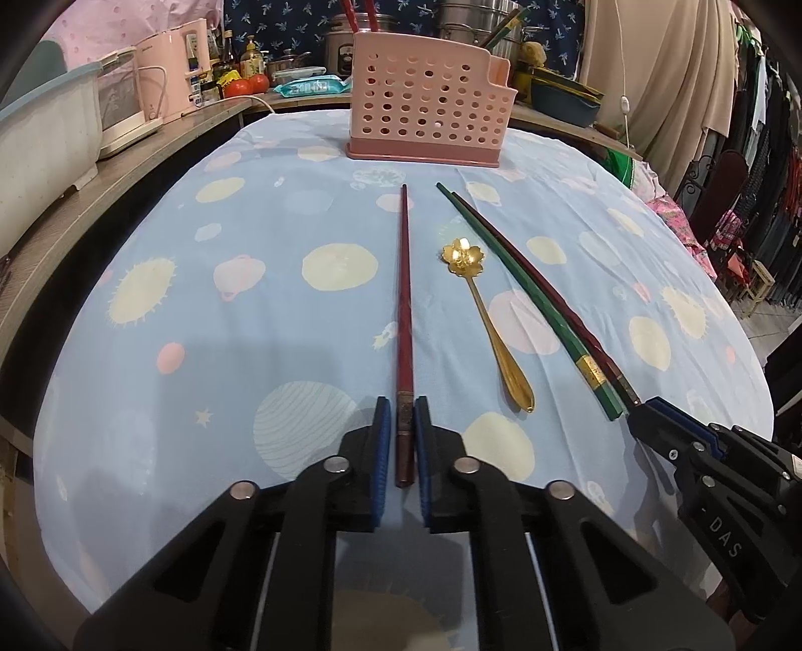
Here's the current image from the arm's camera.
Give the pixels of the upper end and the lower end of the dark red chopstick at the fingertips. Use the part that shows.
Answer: (404, 184) and (404, 487)
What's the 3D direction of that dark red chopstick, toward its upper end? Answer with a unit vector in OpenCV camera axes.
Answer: (0.01, -0.76, 0.64)
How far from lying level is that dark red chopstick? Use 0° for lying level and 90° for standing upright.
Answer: 2 degrees.
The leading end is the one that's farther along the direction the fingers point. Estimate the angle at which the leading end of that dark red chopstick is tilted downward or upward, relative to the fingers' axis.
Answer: Up by 34 degrees.
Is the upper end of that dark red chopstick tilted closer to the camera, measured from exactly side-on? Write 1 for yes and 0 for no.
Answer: 0
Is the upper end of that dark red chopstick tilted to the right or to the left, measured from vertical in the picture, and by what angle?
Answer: 0 degrees.
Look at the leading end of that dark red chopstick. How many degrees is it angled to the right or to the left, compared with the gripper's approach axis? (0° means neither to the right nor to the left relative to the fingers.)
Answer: 0 degrees.
